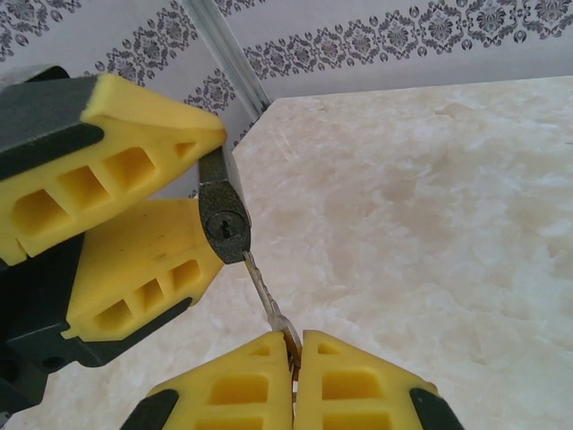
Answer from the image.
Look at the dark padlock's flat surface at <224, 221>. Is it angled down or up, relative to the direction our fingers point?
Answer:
Down
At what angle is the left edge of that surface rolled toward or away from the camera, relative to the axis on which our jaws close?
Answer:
Toward by 10°
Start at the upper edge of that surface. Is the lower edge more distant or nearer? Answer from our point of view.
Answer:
More distant
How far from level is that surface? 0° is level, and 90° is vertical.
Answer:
86°
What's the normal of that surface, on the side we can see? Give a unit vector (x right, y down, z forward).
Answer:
[0.17, 0.57, -0.80]
